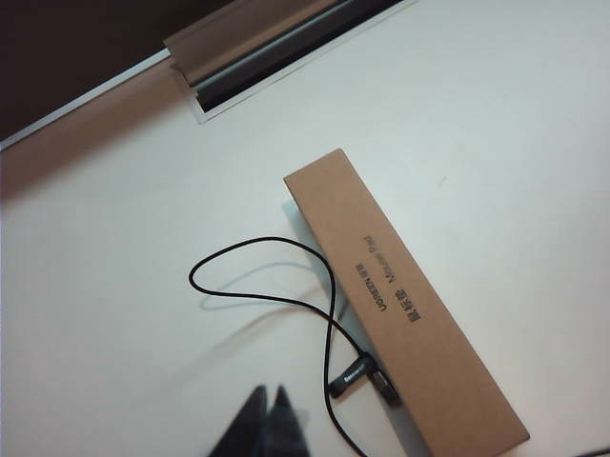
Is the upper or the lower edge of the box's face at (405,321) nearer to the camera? lower
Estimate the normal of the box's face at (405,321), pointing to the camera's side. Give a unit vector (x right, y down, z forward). [-0.25, -0.44, -0.86]
